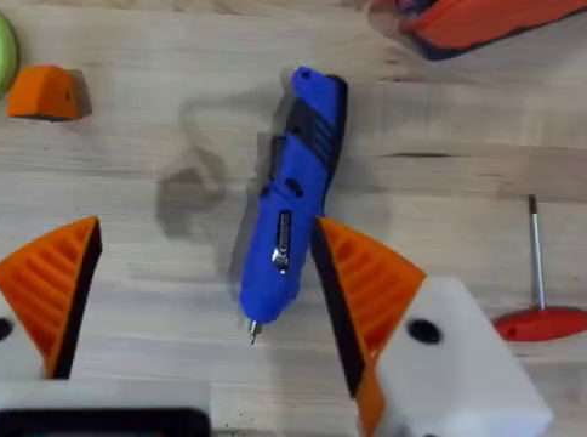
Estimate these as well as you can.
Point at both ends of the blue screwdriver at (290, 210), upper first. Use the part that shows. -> (329, 72) and (251, 344)
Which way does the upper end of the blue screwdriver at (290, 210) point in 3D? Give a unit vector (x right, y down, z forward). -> [0.27, -0.96, -0.08]
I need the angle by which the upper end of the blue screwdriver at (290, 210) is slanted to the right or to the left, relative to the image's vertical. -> 16 deg right
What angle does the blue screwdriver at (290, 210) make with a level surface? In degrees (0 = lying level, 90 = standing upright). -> 3 deg
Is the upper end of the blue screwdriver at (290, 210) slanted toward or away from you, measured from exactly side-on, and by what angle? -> 4 deg toward
